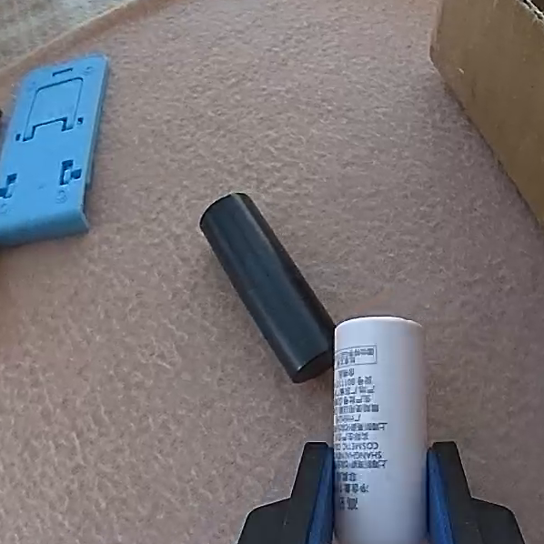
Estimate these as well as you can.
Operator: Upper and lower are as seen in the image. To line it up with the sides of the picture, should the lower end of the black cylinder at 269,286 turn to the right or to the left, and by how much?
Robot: Turn it to the left by 31°
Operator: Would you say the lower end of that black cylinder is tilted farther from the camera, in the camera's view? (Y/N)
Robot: N
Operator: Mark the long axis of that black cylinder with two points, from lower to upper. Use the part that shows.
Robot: 322,374 and 219,198
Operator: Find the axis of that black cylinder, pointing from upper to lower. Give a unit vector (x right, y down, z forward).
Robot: [0.47, 0.78, -0.42]
